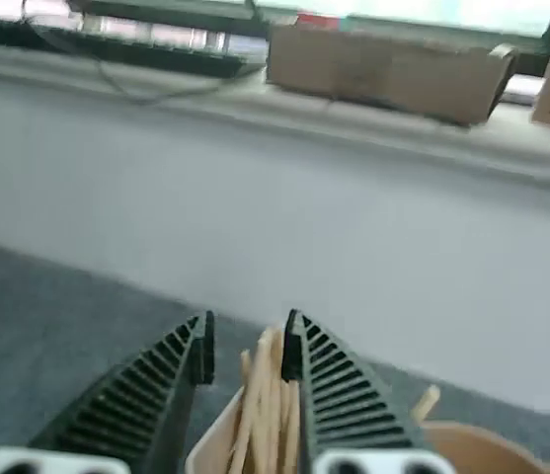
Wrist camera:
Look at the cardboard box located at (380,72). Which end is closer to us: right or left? Right.
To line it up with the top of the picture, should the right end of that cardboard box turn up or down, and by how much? Turn it up by 12°.
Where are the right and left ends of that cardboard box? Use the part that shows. (504,98) and (268,49)
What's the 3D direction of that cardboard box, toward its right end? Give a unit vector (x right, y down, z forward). (0.91, 0.32, -0.26)
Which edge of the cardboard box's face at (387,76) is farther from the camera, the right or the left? Left.
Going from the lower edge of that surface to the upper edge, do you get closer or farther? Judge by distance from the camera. Closer.
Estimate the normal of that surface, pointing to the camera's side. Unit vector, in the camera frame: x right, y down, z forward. (-0.39, 0.47, -0.79)
